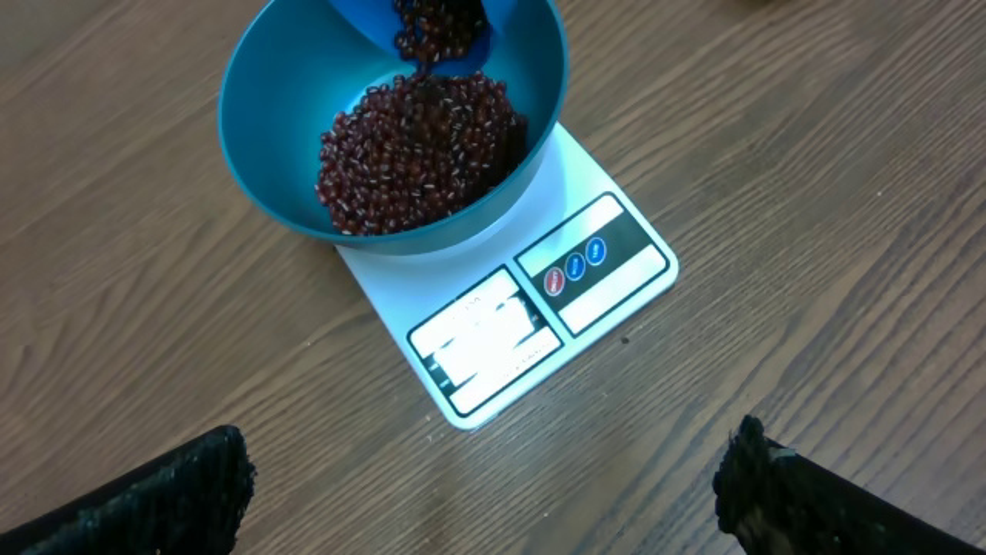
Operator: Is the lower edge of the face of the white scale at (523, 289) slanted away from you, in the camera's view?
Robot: No
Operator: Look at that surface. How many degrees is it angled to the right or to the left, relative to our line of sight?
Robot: 3° left
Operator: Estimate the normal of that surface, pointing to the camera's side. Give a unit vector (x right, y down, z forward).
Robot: (-0.10, -0.26, -0.96)
